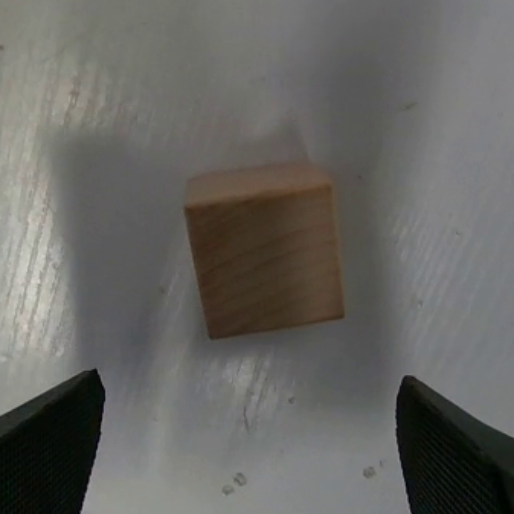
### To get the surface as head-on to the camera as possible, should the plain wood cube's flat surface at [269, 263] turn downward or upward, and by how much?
Turn it upward by 20 deg

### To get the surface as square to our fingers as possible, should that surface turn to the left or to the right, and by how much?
Turn it to the left by 3 deg

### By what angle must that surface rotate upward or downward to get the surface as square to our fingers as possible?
Turn it downward by 26 deg

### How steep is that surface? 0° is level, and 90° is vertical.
3 deg

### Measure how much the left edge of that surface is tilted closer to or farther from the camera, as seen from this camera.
Closer to the camera by 3 deg

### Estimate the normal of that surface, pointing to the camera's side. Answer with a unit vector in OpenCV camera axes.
(0.02, 0.33, -0.94)

